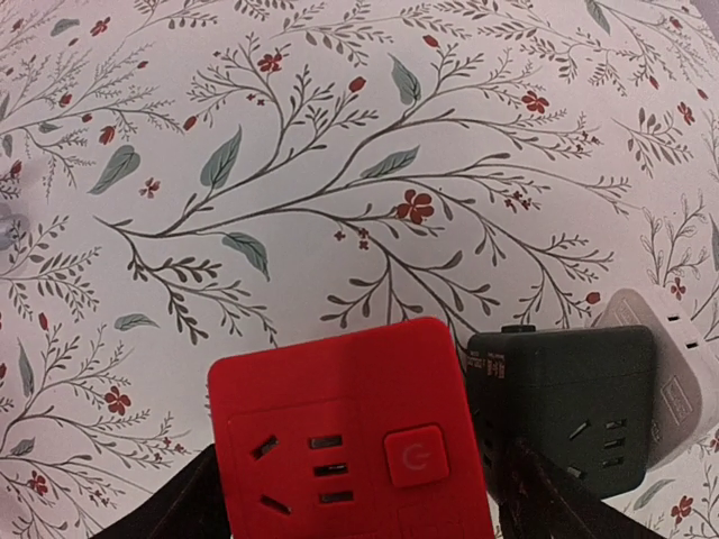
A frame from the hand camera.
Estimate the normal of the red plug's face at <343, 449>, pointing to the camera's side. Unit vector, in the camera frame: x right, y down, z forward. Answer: [-0.09, -0.24, -0.97]
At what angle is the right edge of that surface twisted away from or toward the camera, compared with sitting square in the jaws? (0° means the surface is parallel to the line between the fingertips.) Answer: Toward the camera by 4 deg.
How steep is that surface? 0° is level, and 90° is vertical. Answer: 7 deg.
